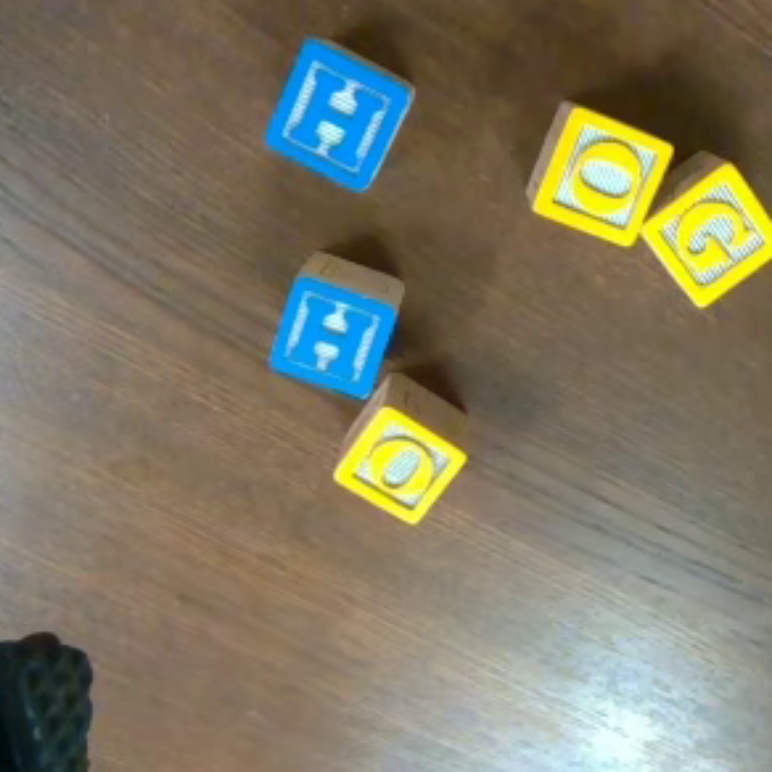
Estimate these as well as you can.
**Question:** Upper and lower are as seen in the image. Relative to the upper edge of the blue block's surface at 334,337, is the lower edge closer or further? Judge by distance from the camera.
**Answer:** further

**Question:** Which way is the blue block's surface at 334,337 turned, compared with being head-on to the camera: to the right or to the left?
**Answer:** left

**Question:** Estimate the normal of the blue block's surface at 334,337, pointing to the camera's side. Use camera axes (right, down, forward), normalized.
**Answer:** [-0.11, 0.36, -0.93]

